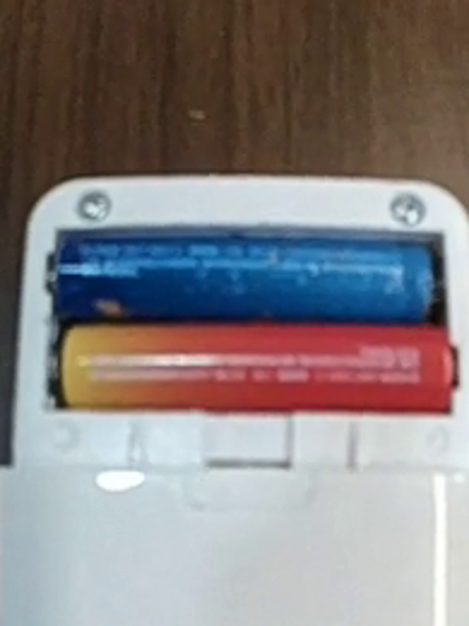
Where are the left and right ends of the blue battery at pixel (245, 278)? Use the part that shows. (54, 280) and (436, 285)
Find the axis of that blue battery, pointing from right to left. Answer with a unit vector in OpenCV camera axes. (-1.00, -0.01, 0.01)
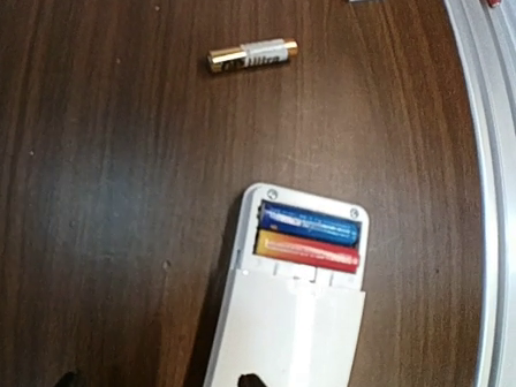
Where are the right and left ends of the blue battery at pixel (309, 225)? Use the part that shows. (359, 235) and (259, 214)
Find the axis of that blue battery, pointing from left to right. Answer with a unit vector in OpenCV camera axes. (0.94, 0.21, 0.26)
